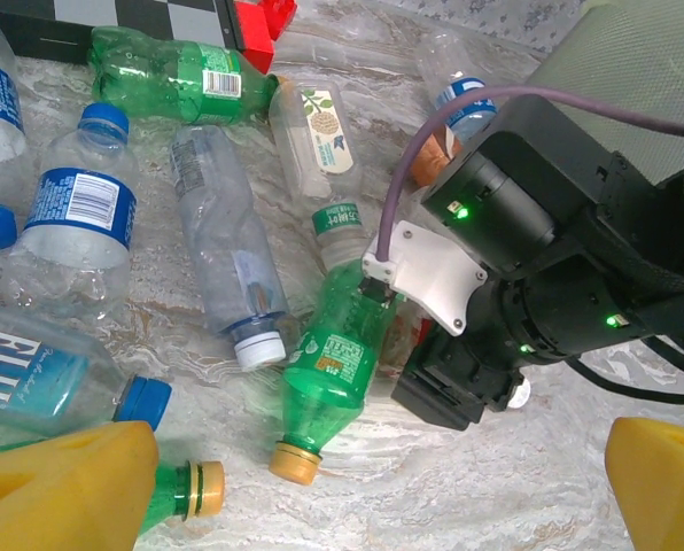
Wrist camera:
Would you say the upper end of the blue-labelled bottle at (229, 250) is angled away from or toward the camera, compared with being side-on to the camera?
Away from the camera
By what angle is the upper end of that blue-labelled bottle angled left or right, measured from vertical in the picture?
17 degrees left
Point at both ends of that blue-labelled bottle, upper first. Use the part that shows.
(191, 126) and (266, 365)
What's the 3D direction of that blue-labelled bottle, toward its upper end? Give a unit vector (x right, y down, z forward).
(-0.33, -0.92, 0.19)
